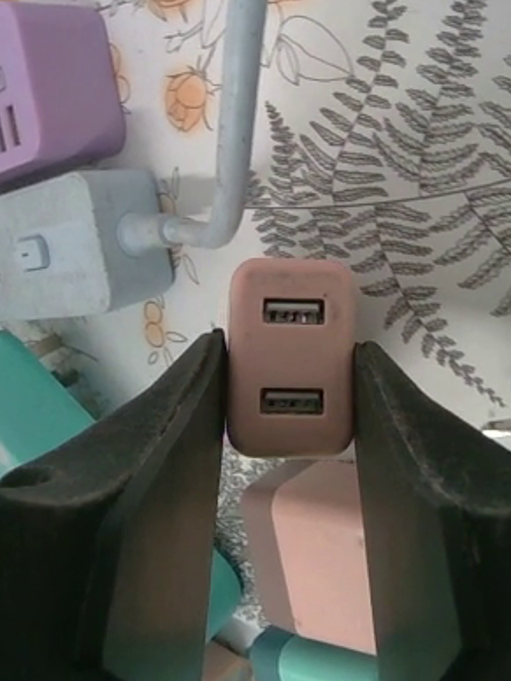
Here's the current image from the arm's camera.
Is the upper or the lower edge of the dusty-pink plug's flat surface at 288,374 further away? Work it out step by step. Normal (right, down, forward): x=0.02, y=0.17, z=-0.99
Result: The lower edge.
